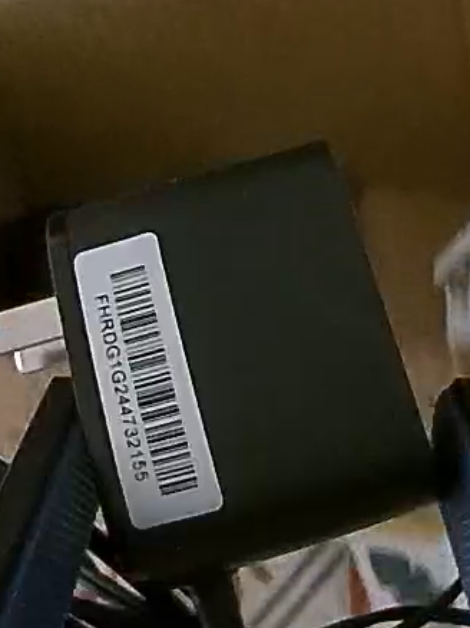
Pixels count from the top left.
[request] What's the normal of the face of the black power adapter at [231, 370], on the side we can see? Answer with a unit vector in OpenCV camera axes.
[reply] [-0.15, -0.29, -0.95]
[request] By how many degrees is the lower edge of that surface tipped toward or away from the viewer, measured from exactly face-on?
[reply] toward the viewer by 13°
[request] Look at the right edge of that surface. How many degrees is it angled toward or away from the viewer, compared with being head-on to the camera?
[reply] toward the viewer by 9°
